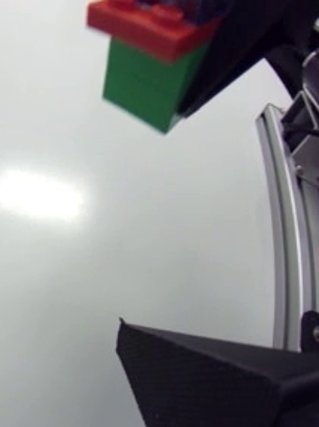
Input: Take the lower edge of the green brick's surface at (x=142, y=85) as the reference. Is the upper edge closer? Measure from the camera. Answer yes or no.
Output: yes
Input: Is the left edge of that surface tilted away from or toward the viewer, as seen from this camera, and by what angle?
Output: away by 25 degrees
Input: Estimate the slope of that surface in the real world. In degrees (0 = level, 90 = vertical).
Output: 81 degrees
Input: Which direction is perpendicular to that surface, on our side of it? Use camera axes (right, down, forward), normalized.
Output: x=-0.40, y=0.56, z=-0.73
